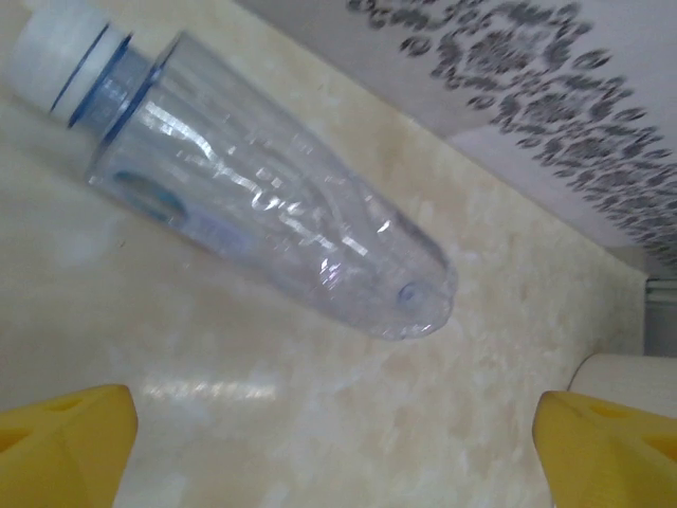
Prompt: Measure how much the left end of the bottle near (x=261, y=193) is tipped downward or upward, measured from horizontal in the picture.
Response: 34° up

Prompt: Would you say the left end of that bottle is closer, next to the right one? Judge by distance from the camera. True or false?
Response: true

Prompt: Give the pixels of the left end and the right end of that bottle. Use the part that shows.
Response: (x=22, y=31) and (x=447, y=319)

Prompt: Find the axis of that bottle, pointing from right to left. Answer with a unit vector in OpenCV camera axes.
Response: (-0.69, -0.46, -0.56)

